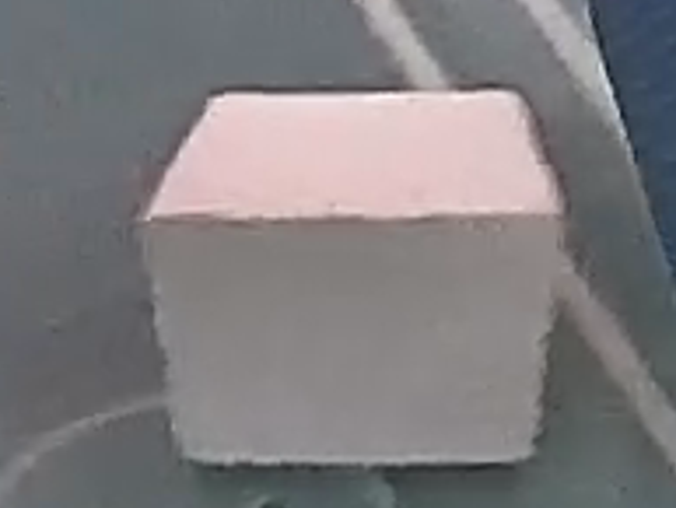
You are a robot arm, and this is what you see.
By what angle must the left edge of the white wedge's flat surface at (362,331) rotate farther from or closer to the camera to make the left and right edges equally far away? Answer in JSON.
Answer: {"turn": "closer", "degrees": 7}
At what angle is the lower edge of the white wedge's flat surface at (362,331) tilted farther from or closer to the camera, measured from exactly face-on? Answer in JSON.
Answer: {"direction": "farther", "degrees": 54}
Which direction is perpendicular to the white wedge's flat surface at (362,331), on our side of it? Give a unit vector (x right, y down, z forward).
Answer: [-0.08, 0.78, -0.62]
